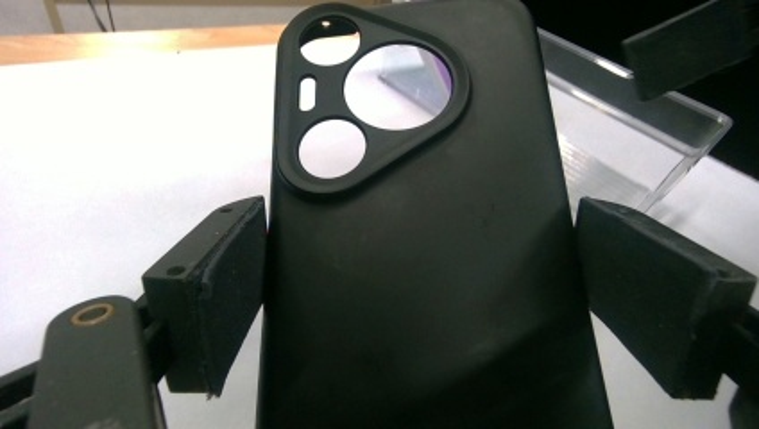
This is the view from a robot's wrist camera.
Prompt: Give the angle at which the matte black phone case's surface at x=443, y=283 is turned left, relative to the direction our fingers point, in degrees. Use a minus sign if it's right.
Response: 3

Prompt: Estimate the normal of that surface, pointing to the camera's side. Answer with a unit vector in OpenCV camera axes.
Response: (-0.05, -0.23, -0.97)

